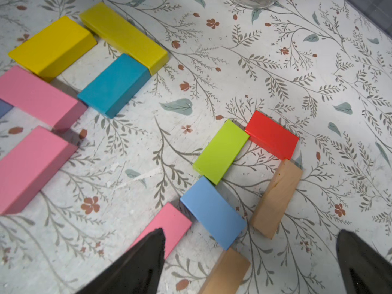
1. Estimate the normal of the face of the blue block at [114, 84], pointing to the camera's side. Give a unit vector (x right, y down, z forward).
(-0.03, -0.26, -0.96)
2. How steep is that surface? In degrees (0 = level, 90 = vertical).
0 deg.
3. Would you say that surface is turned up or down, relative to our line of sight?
Up.
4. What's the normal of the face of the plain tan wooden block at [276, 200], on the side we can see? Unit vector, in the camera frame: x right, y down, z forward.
(-0.05, -0.27, -0.96)
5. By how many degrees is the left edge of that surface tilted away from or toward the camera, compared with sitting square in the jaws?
Toward the camera by 14 deg.
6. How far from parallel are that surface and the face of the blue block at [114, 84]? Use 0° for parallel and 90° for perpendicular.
1 deg.
